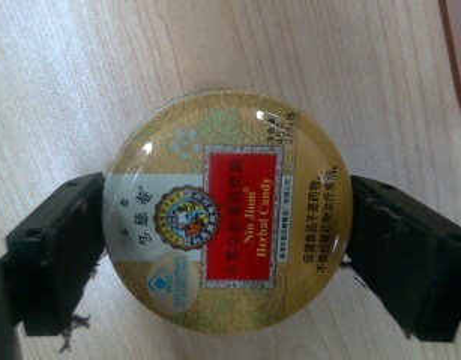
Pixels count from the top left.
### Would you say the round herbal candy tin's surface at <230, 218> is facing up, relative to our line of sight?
No.

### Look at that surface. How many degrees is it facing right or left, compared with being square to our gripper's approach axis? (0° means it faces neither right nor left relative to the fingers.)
Left by 1 degree.

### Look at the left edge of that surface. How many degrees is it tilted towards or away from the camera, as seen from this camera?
Towards the camera by 7 degrees.

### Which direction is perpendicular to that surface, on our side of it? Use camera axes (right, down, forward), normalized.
x=0.12, y=0.17, z=-0.98

